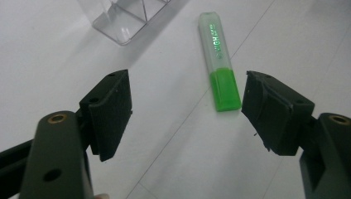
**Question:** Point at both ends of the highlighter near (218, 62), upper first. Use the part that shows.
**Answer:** (206, 11) and (229, 110)

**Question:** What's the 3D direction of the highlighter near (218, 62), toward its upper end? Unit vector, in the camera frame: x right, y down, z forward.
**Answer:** x=-0.10, y=-0.92, z=0.38

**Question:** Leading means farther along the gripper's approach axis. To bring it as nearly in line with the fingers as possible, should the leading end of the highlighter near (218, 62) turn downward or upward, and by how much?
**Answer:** turn it down by 50°

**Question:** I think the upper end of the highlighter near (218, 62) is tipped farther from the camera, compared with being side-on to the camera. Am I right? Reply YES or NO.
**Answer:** YES

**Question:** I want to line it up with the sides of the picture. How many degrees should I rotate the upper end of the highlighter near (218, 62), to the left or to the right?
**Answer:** turn it right by 13°

